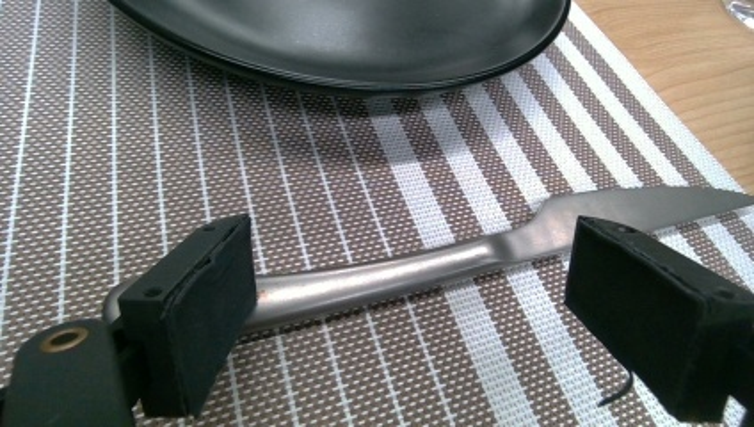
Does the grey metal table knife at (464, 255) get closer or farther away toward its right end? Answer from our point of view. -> Farther away
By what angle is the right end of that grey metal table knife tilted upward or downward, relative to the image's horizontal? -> 16° up
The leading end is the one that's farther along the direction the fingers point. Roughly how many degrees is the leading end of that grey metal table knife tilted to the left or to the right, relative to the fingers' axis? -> 69° right
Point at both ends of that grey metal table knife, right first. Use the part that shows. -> (743, 176) and (243, 317)
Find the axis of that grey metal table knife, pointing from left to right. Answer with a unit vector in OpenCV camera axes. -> x=0.93, y=-0.21, z=0.31
